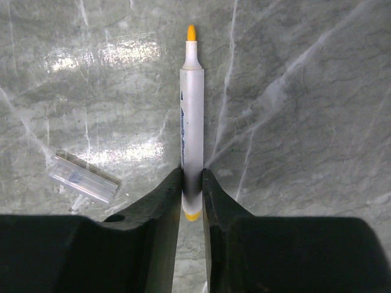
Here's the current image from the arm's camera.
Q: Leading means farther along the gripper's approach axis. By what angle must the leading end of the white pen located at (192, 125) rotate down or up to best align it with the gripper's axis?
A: Turn it down by 59 deg.
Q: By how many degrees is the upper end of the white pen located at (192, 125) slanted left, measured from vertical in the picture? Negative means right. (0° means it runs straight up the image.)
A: 0
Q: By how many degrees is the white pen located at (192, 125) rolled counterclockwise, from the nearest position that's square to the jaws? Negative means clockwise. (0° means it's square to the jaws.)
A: -1
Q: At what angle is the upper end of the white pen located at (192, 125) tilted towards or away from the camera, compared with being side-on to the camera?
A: Towards the camera by 17 deg.
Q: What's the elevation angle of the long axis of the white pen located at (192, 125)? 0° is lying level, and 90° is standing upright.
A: 4 deg.
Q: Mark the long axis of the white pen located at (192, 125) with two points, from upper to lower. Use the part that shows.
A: (192, 25) and (193, 220)
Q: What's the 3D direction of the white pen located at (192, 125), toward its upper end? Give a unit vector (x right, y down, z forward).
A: x=0.00, y=-0.94, z=-0.33
